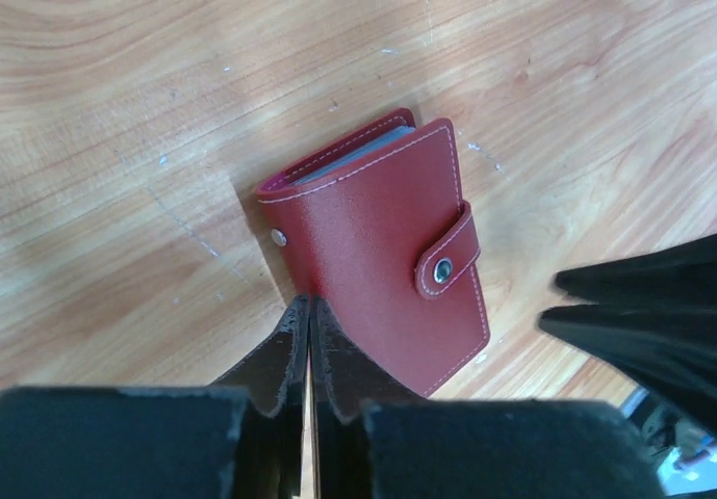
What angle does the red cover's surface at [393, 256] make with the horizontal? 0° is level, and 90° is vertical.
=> 1°
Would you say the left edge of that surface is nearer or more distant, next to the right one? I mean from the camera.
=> nearer
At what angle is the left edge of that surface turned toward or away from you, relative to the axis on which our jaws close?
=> 31° toward me
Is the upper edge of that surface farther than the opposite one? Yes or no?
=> no
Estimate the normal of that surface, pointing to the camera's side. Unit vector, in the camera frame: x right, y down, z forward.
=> [0.59, 0.19, -0.78]
